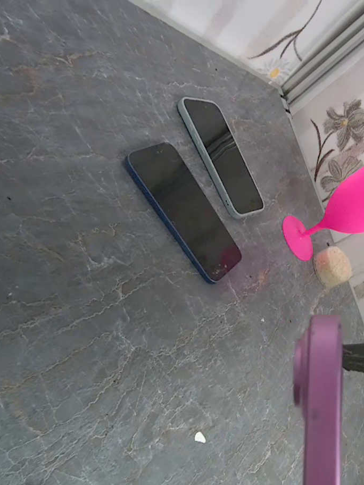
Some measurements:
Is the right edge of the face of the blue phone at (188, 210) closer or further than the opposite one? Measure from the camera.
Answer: Further
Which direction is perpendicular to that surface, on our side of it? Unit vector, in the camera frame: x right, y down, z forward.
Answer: (0.57, -0.40, -0.72)
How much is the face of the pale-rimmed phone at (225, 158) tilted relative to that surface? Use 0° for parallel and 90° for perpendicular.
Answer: 1 deg
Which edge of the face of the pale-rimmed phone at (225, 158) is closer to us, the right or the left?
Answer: The left edge
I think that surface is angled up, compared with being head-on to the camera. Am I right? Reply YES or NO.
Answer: YES
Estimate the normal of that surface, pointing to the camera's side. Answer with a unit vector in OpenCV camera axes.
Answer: (0.58, -0.41, -0.70)
